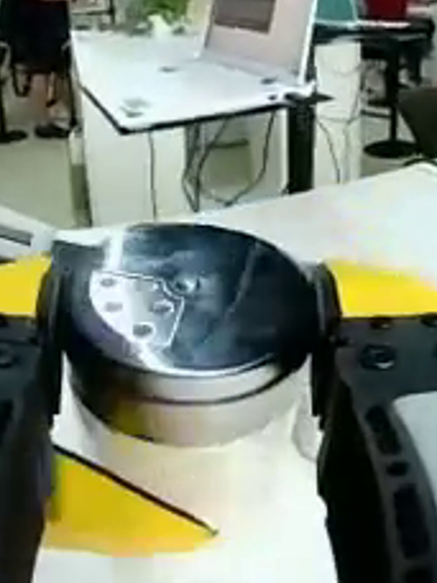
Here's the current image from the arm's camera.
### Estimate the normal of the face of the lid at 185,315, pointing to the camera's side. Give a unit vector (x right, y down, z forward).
[0.04, -0.70, -0.71]

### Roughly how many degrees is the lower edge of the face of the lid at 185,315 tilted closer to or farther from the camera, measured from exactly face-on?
42° closer to the camera

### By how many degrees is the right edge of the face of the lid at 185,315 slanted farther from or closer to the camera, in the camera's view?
1° farther from the camera

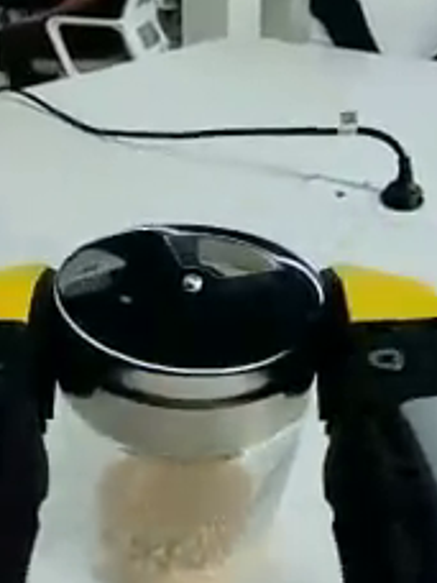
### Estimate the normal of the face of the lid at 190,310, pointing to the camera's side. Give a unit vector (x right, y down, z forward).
[0.06, -0.80, -0.60]

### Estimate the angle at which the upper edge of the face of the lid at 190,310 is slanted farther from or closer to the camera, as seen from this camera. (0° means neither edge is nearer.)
51° farther from the camera

